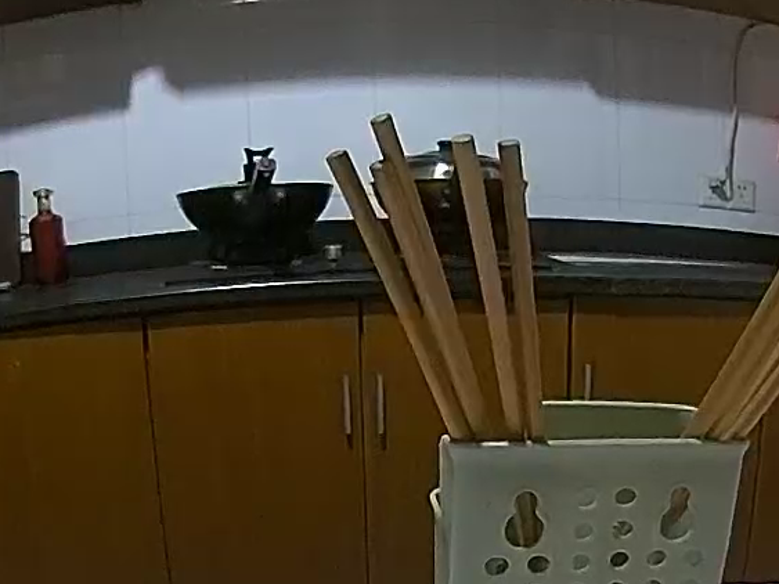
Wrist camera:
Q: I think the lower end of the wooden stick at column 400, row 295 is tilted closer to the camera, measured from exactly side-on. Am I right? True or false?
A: False.
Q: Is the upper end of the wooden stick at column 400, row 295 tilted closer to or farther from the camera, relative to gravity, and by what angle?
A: Closer by 19°.
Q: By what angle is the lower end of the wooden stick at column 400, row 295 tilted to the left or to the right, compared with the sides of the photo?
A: Right by 23°.
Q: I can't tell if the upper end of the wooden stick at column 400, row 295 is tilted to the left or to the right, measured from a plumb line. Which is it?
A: Left.
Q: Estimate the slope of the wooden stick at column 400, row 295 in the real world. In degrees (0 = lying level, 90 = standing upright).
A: 63°.
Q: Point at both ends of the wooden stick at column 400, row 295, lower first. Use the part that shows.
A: column 462, row 442 and column 336, row 151
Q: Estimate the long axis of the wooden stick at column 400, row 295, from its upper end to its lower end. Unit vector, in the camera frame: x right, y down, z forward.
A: [0.36, 0.85, 0.37]
